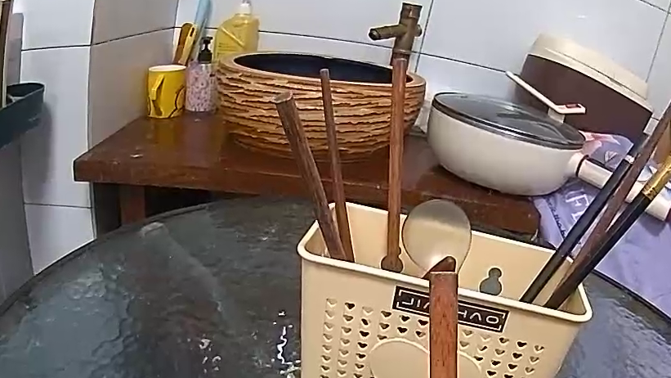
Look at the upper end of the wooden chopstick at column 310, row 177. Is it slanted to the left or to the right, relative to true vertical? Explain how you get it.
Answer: Ends: upper column 282, row 93; lower column 340, row 260
Axis, lower to upper (right, down, forward): (-0.27, -0.81, -0.52)
Up: (0.13, -0.92, -0.36)
Result: To the left
